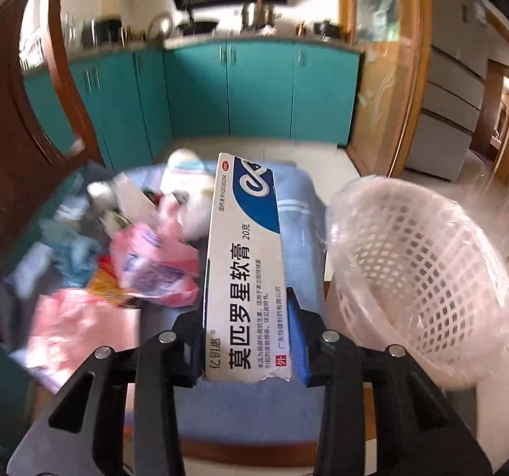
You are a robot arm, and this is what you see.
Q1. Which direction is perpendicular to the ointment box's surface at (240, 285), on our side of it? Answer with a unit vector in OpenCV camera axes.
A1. (0.38, -0.48, -0.79)

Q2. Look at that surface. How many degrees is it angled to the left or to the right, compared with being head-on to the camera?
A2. to the right by 20°

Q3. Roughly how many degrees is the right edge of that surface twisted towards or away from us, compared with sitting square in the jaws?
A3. away from us by 21°

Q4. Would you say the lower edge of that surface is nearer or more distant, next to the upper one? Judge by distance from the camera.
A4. nearer

